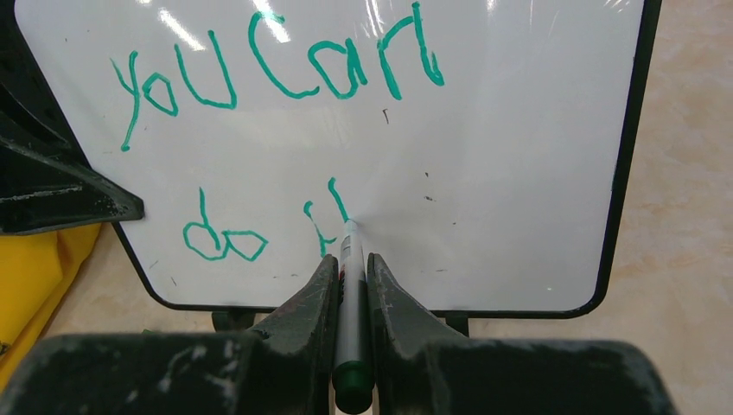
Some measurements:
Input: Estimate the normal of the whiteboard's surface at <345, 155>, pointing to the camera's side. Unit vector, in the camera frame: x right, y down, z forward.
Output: (-0.18, 0.46, -0.87)
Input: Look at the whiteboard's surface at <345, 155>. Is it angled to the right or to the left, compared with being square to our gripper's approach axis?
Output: left
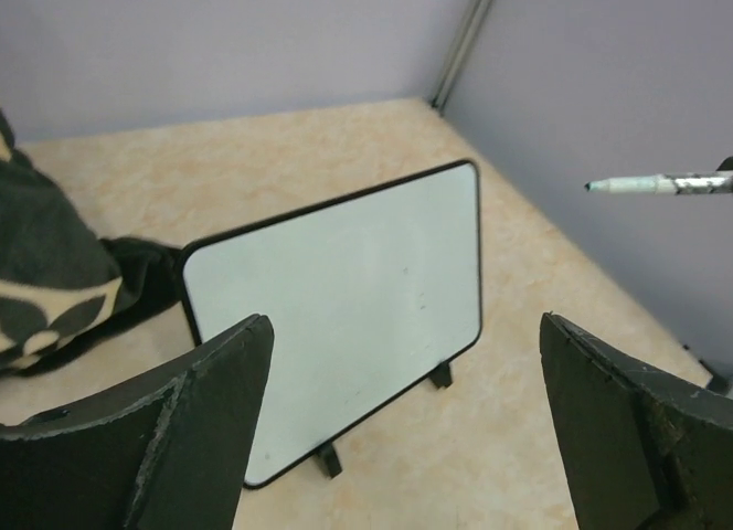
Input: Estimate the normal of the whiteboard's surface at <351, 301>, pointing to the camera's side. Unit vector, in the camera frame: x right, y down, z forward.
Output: (0.63, 0.23, -0.74)
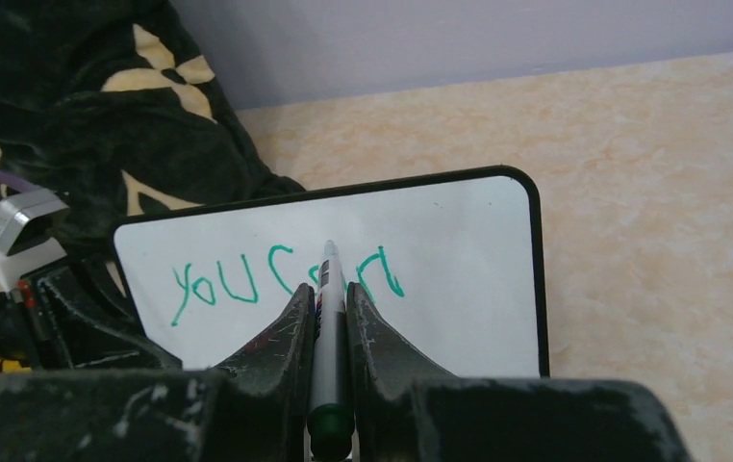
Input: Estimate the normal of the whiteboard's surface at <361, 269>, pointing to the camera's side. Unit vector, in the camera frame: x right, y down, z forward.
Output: (-0.24, 0.29, -0.93)
